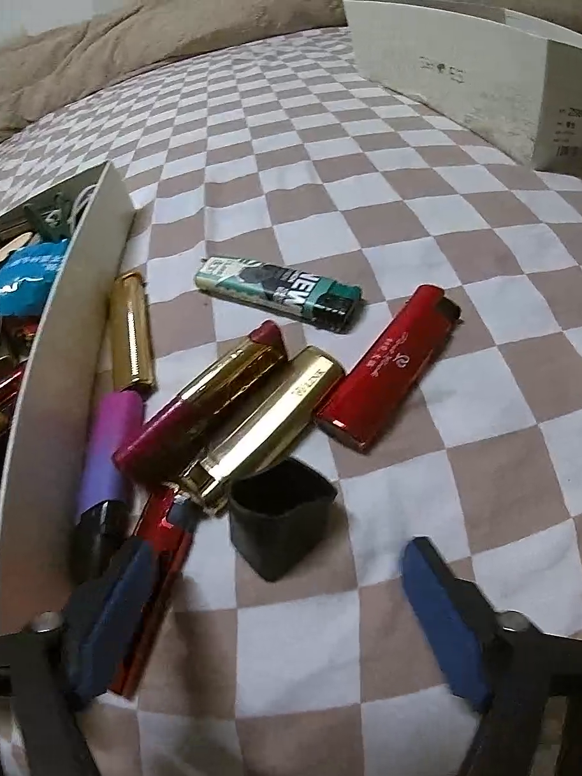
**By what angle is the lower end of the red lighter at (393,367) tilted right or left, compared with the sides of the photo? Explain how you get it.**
Ends: lower (338,443); upper (446,292)
Result: 36° left

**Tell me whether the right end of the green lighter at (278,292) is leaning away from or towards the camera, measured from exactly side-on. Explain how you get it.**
Ends: right (360,317); left (196,271)
Axis, left to right (right, down, forward): (0.86, 0.35, -0.38)
Result: towards the camera

